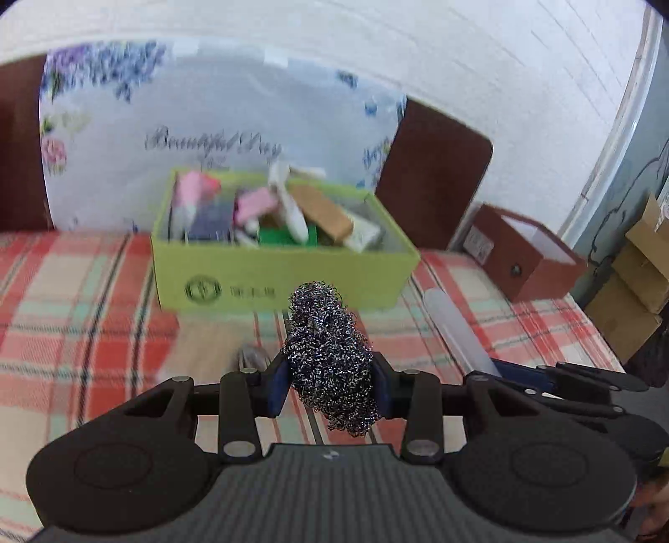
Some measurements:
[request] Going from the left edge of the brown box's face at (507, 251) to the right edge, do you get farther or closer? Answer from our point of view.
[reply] Closer
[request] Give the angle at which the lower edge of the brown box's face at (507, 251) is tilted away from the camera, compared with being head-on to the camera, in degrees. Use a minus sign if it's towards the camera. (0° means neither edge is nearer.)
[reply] -4
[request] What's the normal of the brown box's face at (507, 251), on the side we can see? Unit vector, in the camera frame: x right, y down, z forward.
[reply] [-0.90, 0.00, -0.43]
